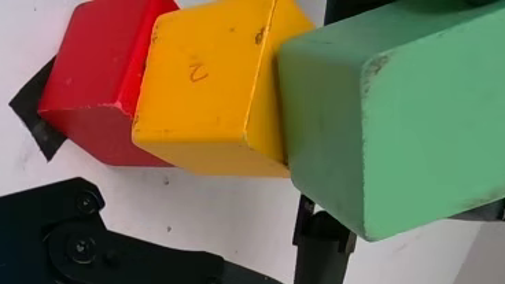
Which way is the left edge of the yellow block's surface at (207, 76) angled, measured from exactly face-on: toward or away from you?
Away

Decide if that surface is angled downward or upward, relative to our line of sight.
Up

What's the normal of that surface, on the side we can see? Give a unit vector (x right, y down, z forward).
(-0.46, -0.33, -0.83)

